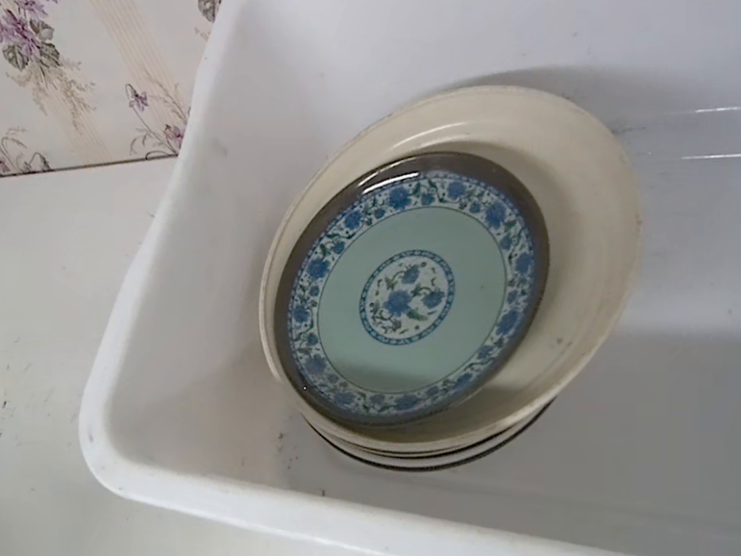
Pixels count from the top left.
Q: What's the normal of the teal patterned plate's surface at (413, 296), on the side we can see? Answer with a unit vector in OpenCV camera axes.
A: x=-0.41, y=-0.48, z=-0.78
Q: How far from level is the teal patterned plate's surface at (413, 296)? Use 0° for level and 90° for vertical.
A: 7 degrees
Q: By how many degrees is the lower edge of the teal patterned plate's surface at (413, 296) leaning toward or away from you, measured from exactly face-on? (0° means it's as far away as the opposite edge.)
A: toward by 29 degrees
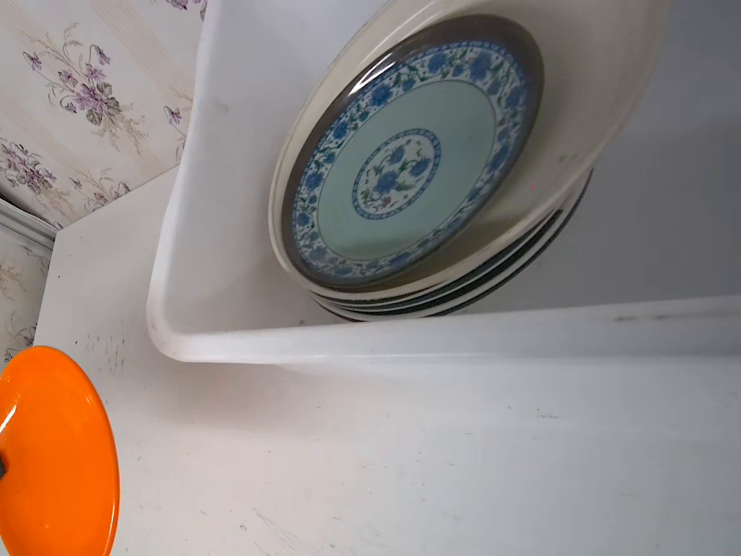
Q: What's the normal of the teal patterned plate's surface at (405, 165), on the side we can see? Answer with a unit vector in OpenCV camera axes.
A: x=-0.50, y=-0.37, z=-0.78
